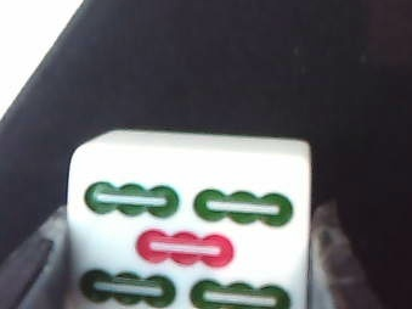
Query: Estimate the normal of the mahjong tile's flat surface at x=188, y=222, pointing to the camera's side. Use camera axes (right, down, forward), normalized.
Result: [-0.12, 0.23, -0.97]
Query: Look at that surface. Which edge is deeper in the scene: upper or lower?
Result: Lower
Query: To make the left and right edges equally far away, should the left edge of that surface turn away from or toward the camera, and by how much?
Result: Turn it 9° toward the camera
